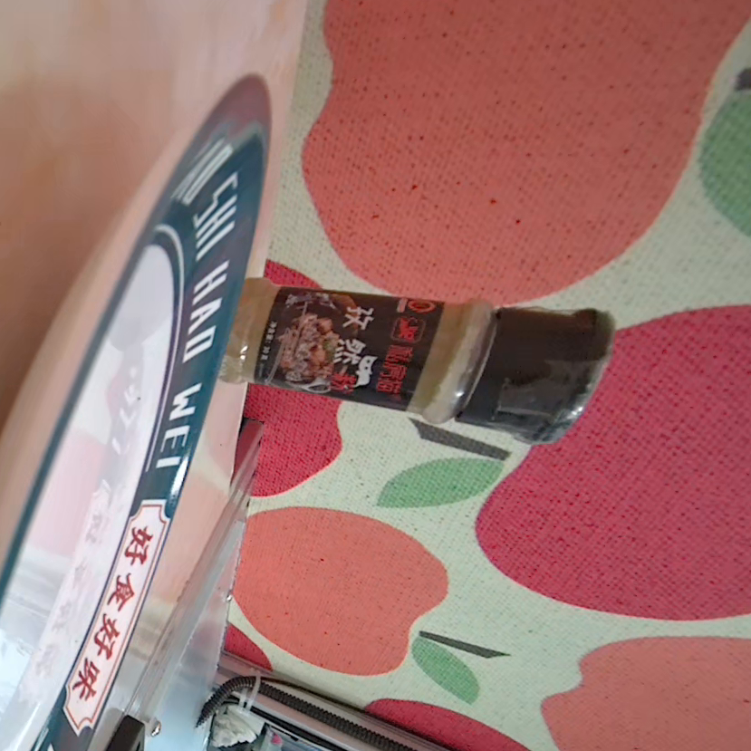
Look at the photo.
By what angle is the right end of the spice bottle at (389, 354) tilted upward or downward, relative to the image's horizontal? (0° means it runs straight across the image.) down by 9°
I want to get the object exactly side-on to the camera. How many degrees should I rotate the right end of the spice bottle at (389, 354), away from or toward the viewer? turn it toward the viewer by 1°
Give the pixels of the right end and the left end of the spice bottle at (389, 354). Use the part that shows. (595, 385) and (232, 330)
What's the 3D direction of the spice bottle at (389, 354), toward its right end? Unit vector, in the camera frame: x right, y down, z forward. x=0.97, y=0.25, z=0.01
